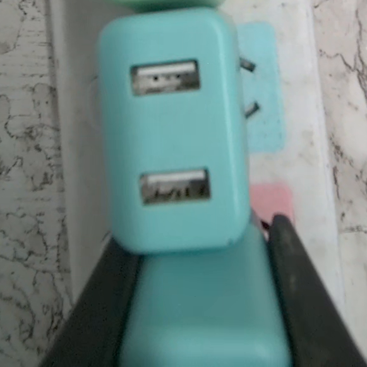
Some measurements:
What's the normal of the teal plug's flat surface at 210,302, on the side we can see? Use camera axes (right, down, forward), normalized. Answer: [-0.03, -0.88, -0.48]
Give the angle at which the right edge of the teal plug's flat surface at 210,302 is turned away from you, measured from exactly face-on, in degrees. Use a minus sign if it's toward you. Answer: -1
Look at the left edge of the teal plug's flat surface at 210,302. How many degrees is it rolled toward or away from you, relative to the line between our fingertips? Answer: 1° away from me
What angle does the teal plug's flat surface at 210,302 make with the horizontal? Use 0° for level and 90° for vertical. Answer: 81°
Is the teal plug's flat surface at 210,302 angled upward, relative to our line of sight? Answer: yes
